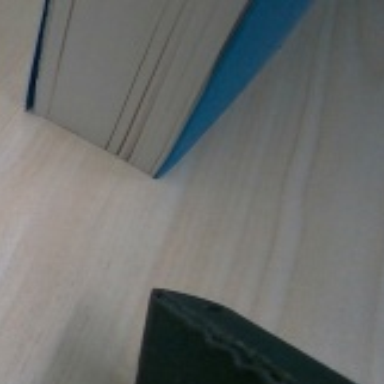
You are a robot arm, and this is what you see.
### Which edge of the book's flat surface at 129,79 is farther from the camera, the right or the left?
the left edge

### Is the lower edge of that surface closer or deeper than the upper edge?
deeper

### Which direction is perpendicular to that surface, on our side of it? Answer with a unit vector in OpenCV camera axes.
[-0.31, 0.55, -0.78]

